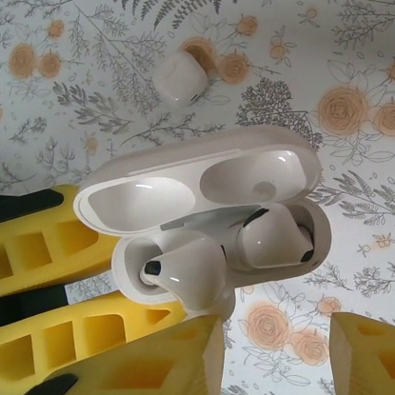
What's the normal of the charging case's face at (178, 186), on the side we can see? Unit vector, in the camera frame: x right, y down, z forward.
x=-0.02, y=0.73, z=-0.68
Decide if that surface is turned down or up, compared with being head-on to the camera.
Down.
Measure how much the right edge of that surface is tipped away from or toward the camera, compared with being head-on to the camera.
Toward by 5°.
